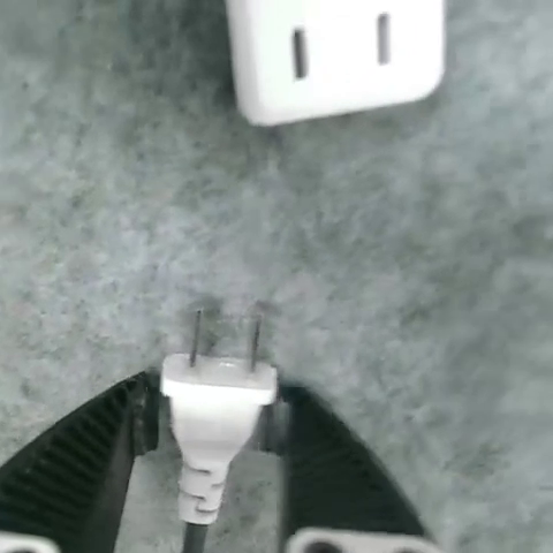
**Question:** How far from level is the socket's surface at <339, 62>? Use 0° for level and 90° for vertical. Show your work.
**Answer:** Normal (right, down, forward): [0.07, 0.45, -0.89]
Up: [0.09, 0.44, -0.89]
Result: 1°

